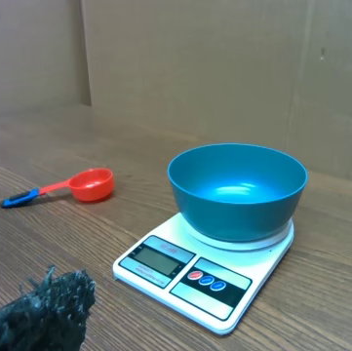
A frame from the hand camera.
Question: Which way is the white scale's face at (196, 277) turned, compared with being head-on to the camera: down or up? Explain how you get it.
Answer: Normal (right, down, forward): (-0.10, -0.85, -0.51)
Result: up

